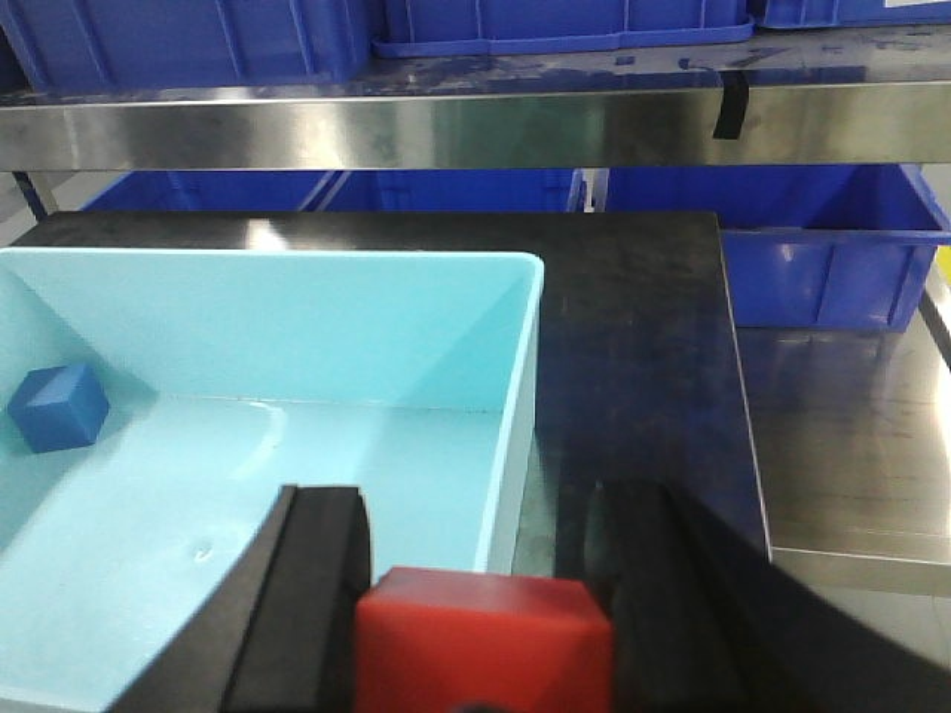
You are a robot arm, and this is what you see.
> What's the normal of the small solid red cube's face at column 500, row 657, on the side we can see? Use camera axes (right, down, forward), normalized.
(-0.10, 0.02, -0.99)
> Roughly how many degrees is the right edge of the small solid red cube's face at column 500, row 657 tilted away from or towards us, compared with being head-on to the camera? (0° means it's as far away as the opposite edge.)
5 deg towards.
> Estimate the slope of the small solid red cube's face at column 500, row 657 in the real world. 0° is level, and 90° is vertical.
53 deg.
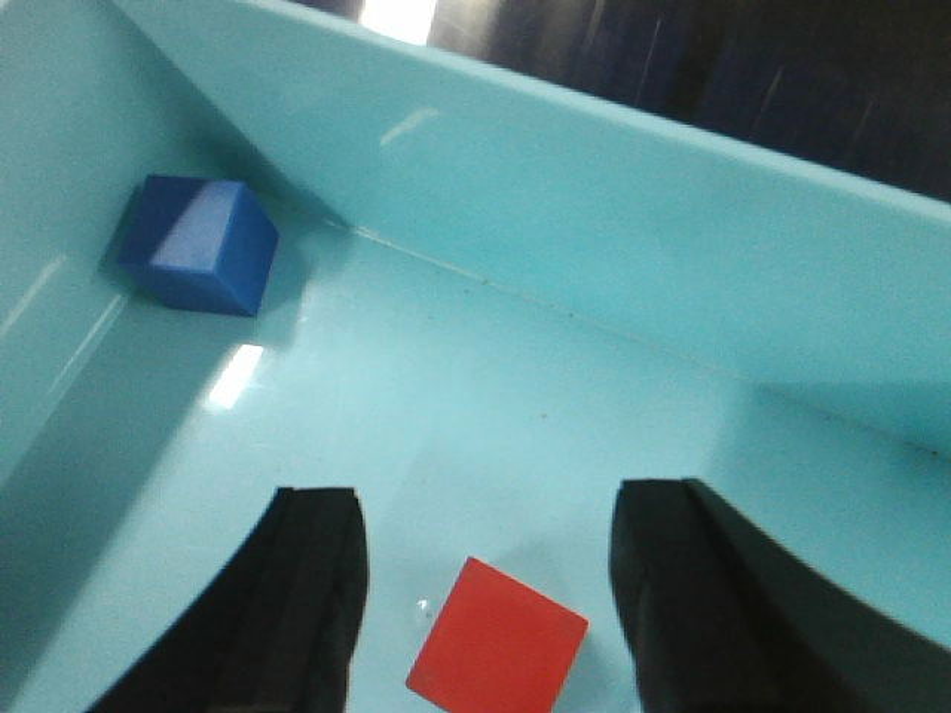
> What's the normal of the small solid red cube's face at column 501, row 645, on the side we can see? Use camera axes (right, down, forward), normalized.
(-0.07, -0.37, -0.93)
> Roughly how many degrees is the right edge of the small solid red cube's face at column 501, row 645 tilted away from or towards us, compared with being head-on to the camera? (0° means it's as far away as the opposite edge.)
2 deg towards.
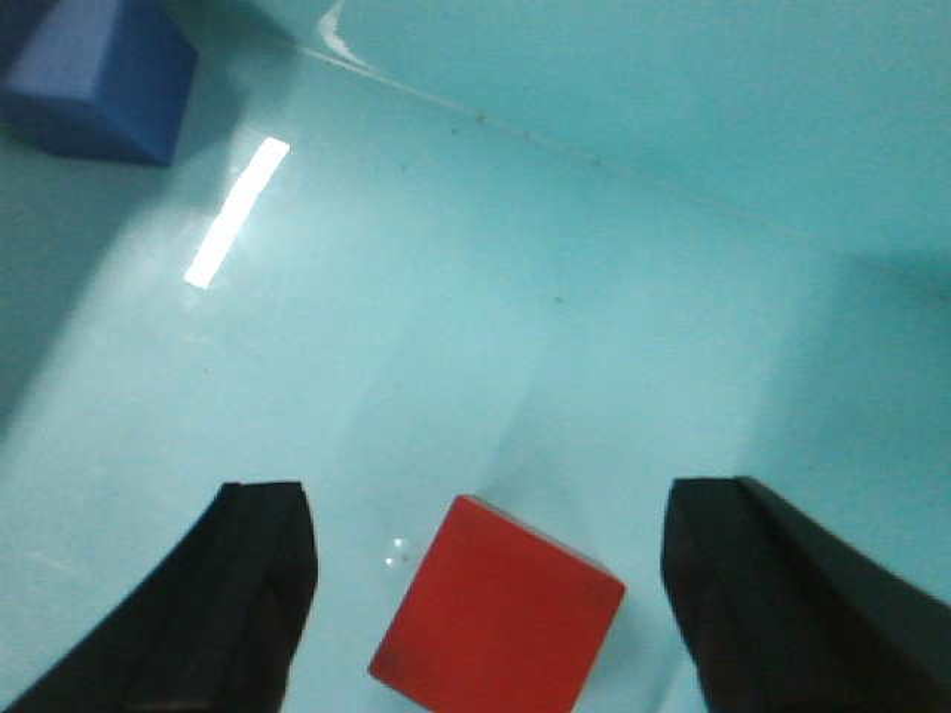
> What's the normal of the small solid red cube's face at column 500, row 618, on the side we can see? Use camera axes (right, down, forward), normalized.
(-0.07, -0.23, -0.97)
